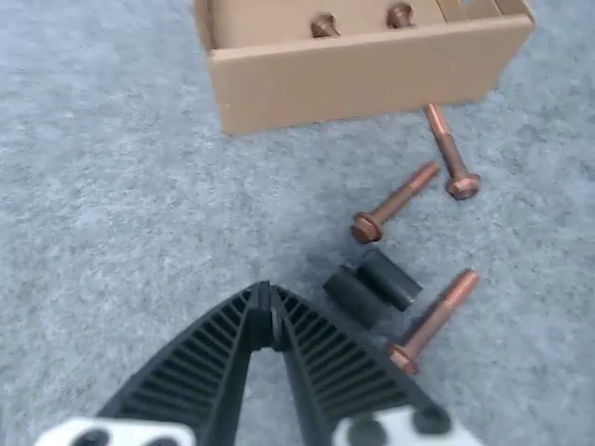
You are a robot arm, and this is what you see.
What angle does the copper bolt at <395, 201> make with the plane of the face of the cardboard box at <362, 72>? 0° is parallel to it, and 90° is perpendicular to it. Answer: 34 degrees
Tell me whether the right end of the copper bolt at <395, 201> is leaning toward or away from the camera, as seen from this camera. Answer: away from the camera
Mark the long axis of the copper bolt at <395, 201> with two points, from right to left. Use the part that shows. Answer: <437, 163> and <355, 238>
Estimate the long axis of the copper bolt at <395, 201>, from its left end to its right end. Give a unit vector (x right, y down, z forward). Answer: x=0.70, y=-0.57, z=0.43
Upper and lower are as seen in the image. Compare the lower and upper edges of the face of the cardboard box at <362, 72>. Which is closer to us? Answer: the upper edge
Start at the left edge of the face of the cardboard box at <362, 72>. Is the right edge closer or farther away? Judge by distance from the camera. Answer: farther away
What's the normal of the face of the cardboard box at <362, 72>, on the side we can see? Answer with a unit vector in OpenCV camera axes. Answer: x=0.18, y=0.89, z=-0.41
